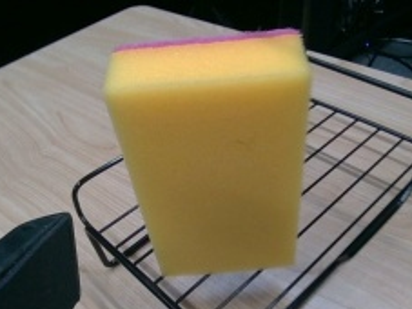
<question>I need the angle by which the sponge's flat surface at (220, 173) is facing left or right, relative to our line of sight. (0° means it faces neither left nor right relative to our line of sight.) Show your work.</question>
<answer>Normal (right, down, forward): (0.01, 0.60, -0.80)
Result: right by 3°</answer>
